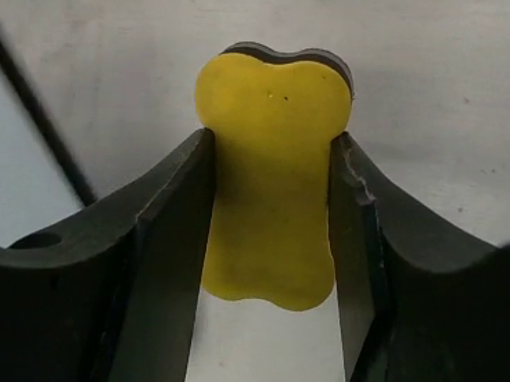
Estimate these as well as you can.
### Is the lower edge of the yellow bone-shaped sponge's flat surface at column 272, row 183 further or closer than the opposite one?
Further

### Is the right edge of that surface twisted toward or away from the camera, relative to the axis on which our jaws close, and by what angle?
Toward by 5 degrees

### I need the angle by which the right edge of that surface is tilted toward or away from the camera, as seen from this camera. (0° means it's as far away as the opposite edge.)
Toward by 8 degrees

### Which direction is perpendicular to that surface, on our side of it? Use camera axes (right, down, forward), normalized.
[-0.15, 0.46, -0.88]

